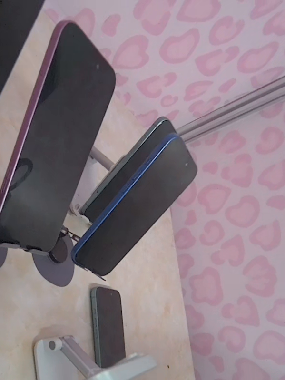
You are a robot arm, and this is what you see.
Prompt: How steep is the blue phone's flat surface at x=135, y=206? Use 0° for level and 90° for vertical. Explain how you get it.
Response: Normal (right, down, forward): (0.59, 0.50, -0.63)
Up: (0.89, -0.31, -0.32)
Result: 55 deg

